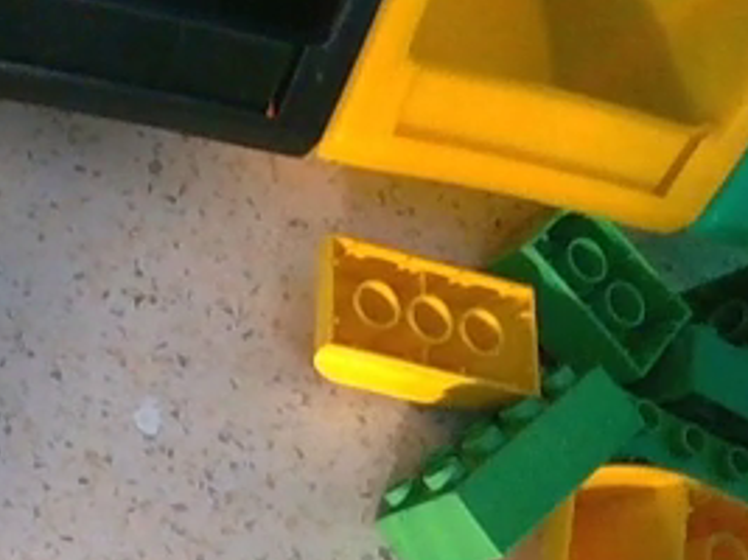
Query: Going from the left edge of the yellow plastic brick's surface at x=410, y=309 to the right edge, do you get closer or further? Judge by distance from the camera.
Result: Further
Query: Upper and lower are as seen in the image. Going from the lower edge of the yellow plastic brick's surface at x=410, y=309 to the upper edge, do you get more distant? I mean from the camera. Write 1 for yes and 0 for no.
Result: 1
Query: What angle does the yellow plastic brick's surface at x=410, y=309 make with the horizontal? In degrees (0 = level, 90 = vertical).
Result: 2°
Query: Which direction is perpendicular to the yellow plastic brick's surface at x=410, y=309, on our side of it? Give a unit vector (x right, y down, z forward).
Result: (0.57, -0.40, -0.72)
